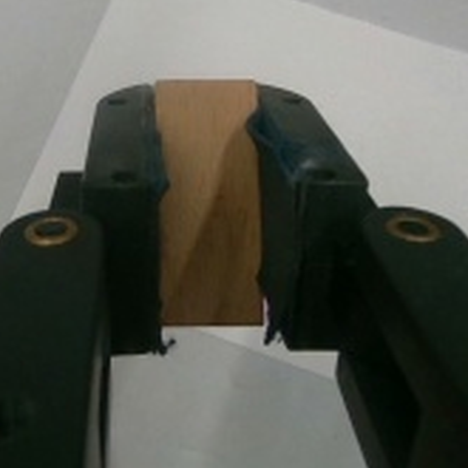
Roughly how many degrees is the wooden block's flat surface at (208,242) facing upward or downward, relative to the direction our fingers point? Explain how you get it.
Normal (right, down, forward): x=0.14, y=0.12, z=-0.98
Fingers: x=-0.10, y=-0.38, z=0.92
Result: Up by 16 degrees.

